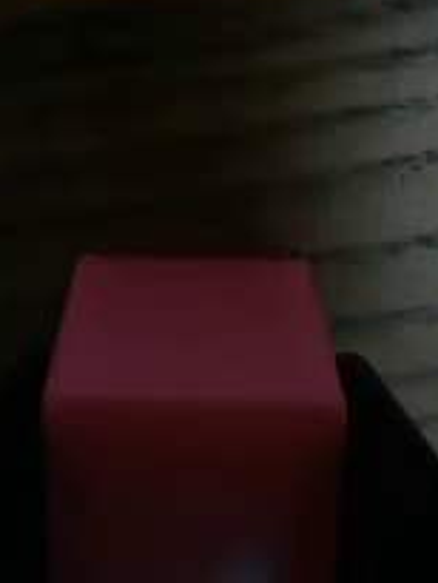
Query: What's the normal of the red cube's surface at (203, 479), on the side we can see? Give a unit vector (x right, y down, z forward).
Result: x=0.04, y=0.40, z=-0.92
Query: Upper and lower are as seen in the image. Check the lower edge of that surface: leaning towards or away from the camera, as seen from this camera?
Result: away
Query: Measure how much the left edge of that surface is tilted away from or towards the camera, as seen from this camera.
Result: towards by 2°
